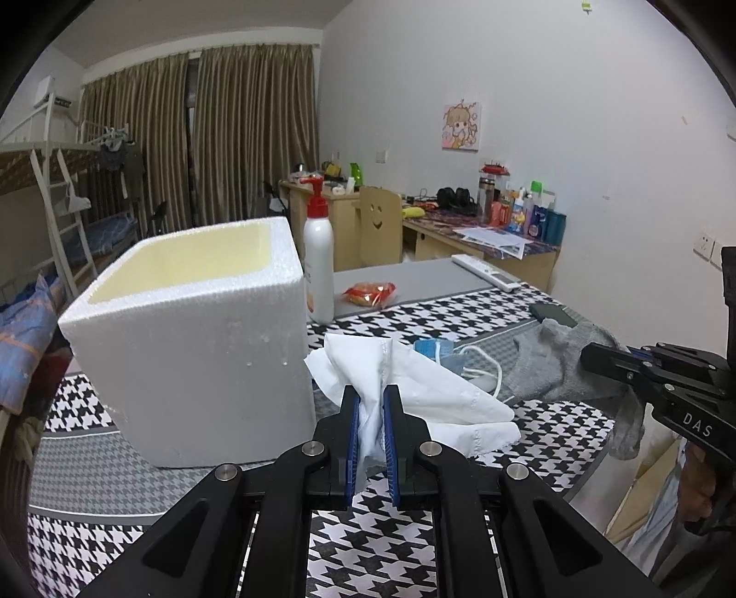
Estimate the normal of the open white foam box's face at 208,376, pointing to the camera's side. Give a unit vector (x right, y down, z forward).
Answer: x=0.32, y=0.45, z=-0.83
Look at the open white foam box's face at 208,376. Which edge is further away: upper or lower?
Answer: lower
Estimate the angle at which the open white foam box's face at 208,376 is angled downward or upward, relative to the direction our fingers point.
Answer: 17 degrees down
